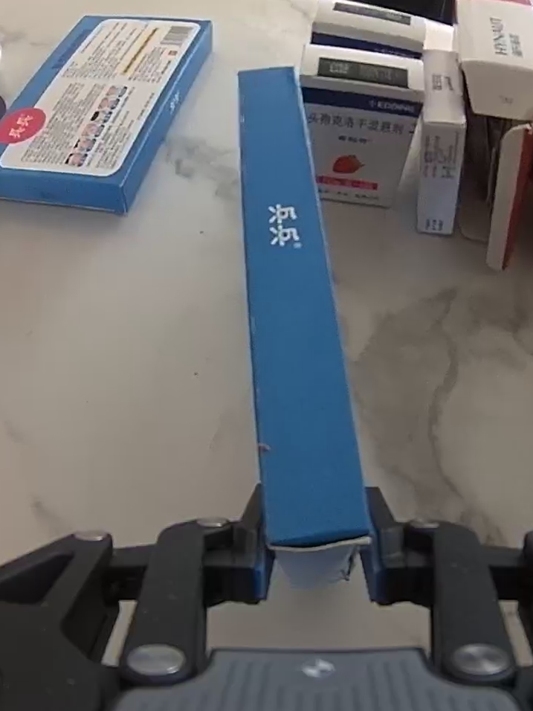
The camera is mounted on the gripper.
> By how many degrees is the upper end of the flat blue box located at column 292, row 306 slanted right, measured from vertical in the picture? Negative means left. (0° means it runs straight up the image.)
-6
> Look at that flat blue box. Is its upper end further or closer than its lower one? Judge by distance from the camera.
further
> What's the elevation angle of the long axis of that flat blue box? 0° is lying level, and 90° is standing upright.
4 degrees
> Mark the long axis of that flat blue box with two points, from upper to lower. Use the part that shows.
column 266, row 68 and column 320, row 544
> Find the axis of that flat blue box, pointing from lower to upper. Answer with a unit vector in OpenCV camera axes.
[-0.07, -0.87, 0.49]
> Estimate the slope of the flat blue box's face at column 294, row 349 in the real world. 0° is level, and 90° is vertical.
9 degrees
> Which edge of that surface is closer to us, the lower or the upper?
lower
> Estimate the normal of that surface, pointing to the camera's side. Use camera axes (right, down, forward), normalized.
[-0.12, -0.48, -0.87]
